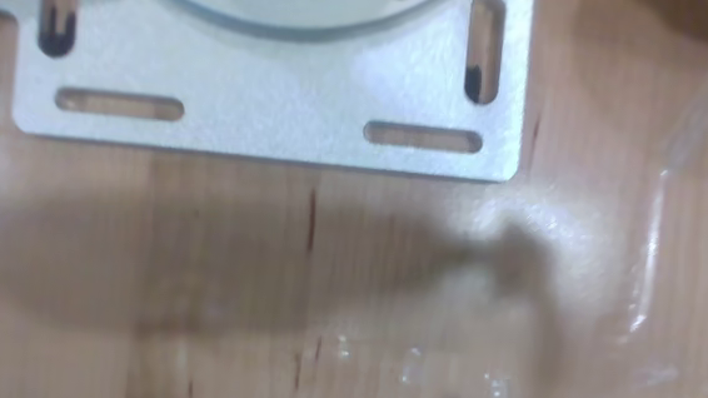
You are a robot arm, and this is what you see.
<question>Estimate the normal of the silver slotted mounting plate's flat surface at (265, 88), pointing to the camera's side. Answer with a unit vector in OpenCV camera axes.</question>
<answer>x=0.03, y=-0.04, z=-1.00</answer>
